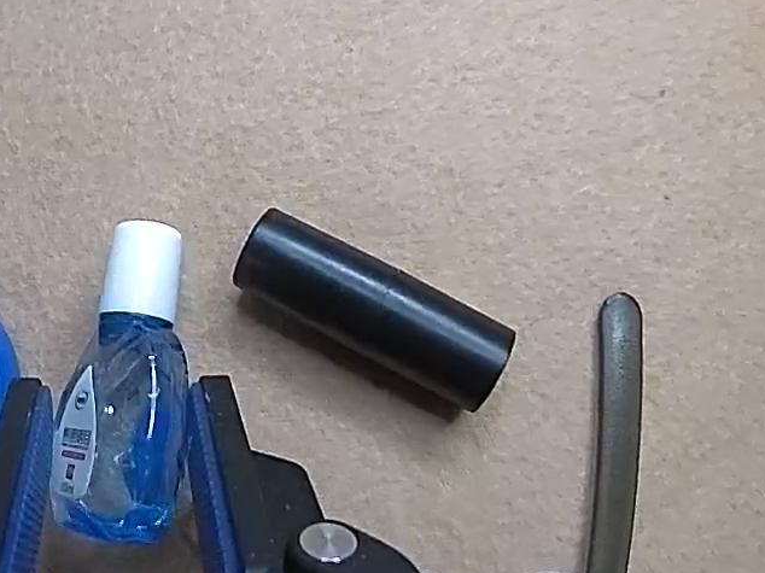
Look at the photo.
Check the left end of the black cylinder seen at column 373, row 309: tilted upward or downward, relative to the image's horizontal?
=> Up.
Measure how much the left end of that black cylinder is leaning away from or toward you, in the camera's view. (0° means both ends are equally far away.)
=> Away by 2°.
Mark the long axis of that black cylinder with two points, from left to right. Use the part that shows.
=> column 246, row 240 and column 498, row 378
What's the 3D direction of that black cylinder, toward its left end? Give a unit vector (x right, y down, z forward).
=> (-0.88, -0.47, 0.04)
